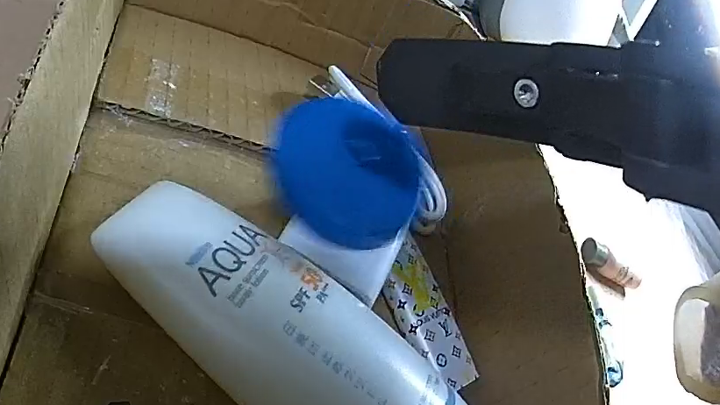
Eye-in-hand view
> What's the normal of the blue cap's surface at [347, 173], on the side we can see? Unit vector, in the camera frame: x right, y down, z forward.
[0.30, -0.45, -0.84]
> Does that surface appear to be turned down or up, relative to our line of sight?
up
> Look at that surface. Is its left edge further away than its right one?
no
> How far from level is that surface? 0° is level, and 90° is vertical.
22°
